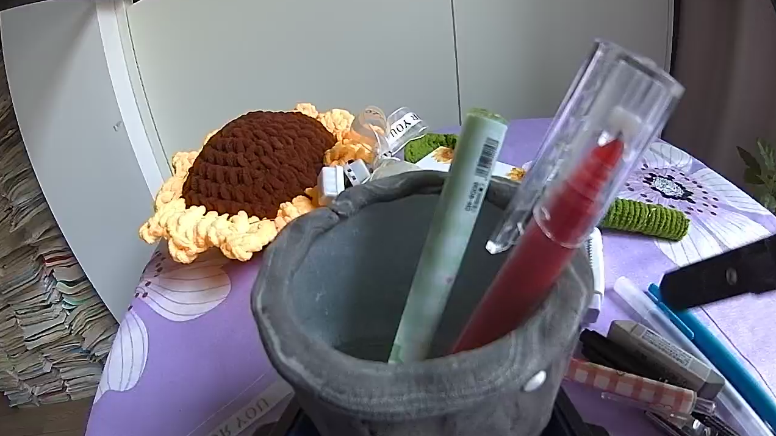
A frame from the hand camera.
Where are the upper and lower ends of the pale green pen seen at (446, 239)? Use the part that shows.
(490, 112) and (402, 366)
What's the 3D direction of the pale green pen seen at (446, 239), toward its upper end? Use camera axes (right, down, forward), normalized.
(0.27, -0.93, -0.24)
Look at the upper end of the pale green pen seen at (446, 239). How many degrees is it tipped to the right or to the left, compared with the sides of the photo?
to the right by 19 degrees
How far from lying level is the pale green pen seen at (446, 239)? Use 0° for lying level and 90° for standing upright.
61 degrees
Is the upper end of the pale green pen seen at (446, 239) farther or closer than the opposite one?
closer
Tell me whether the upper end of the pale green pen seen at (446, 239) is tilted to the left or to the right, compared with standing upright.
to the right
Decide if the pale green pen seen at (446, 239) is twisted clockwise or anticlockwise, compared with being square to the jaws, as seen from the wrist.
clockwise
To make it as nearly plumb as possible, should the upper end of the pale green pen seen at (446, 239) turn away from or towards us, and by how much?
turn it towards us by 18 degrees
